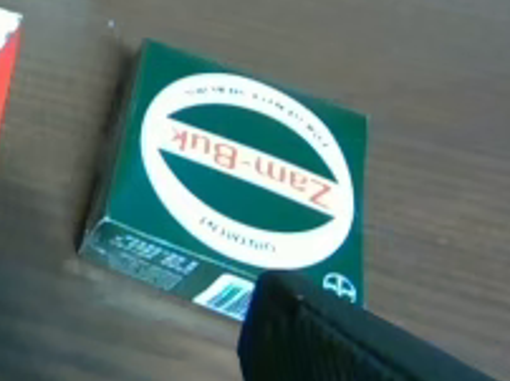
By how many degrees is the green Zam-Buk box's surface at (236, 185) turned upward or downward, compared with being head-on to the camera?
29° upward.
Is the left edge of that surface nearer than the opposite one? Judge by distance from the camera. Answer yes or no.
Yes.
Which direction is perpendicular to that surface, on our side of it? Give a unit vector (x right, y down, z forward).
x=0.44, y=-0.44, z=-0.78
